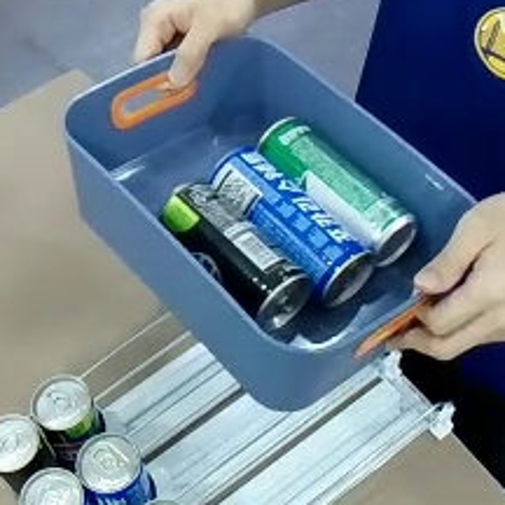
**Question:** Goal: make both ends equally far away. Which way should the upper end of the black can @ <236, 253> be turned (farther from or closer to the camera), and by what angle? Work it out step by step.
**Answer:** Ends: upper <175, 191>; lower <296, 316>
Axis, lower to upper (right, down, forward): [-0.62, -0.64, 0.47]
Result: Turn it closer to the camera by 29 degrees

